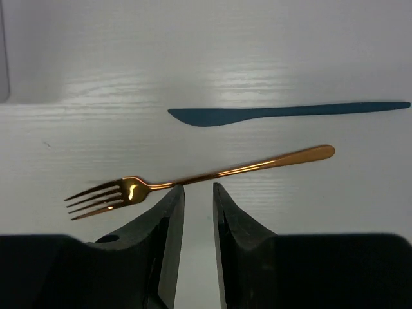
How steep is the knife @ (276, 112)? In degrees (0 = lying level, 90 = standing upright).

0 deg

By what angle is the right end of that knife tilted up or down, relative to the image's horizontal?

up by 4 deg

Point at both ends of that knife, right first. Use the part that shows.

(410, 104) and (168, 119)

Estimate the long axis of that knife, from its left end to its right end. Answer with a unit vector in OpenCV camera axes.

[1.00, -0.07, 0.02]

